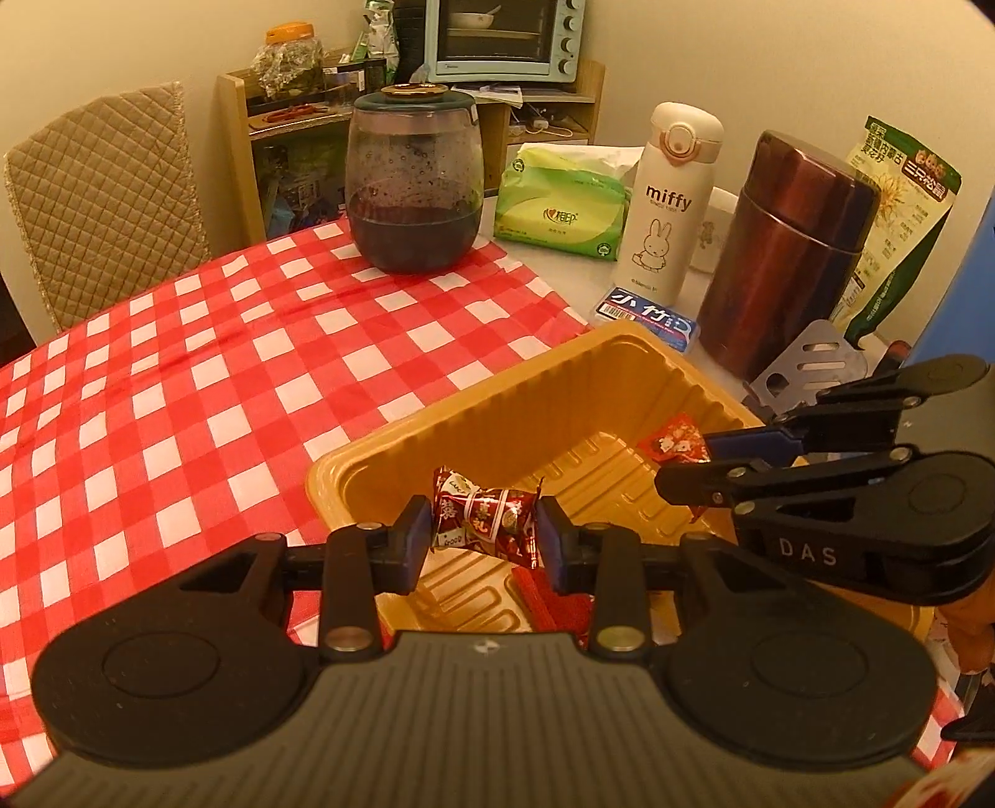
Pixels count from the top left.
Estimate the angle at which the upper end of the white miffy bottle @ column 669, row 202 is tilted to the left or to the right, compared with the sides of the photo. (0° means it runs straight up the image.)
To the right by 15°.
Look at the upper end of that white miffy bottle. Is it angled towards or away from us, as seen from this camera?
Towards us.
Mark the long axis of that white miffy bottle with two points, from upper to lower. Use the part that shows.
column 692, row 106 and column 642, row 299
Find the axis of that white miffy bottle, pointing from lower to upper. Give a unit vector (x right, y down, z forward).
(0.08, -0.68, -0.73)
